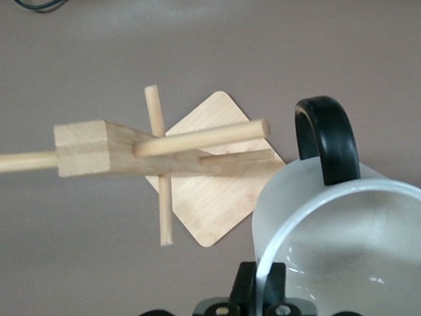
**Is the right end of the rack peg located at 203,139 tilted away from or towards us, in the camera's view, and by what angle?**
Towards by 36°

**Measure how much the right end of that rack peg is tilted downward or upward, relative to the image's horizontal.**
Up by 10°

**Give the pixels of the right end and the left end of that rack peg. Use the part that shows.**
270,127 and 133,151

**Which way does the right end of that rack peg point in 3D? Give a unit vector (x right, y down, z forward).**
x=0.82, y=-0.12, z=-0.56

